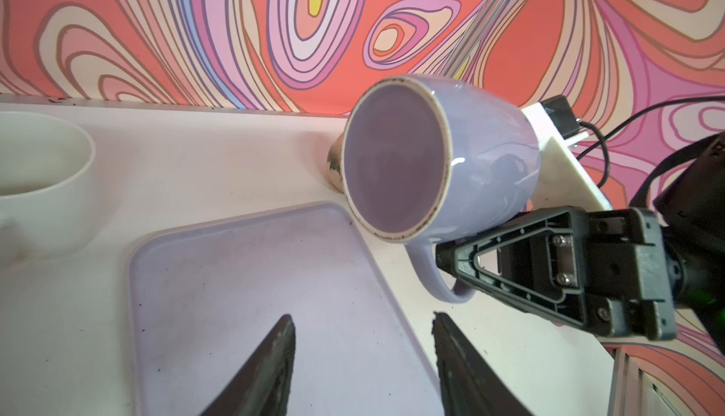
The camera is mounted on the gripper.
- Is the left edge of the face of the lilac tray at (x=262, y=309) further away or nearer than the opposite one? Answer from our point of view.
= nearer
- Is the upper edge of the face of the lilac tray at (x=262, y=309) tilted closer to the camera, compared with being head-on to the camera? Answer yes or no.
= no
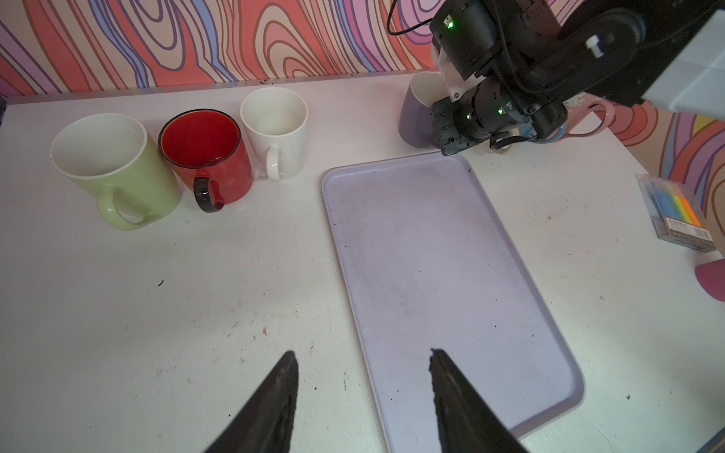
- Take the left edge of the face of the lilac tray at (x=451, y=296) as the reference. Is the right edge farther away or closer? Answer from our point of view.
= farther away
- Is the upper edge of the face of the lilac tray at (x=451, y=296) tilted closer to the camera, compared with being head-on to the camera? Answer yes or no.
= no
